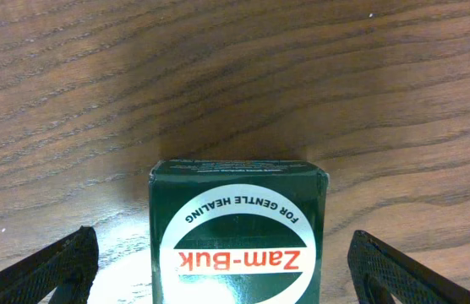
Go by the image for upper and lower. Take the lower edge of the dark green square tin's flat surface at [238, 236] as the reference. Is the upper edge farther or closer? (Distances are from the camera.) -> closer
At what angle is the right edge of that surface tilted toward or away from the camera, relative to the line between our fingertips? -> 2 deg away from the camera
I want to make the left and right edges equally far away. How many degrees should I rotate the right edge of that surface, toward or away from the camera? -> turn it 5 deg toward the camera
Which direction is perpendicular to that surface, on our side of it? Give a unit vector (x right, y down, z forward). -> x=0.07, y=0.14, z=-0.99
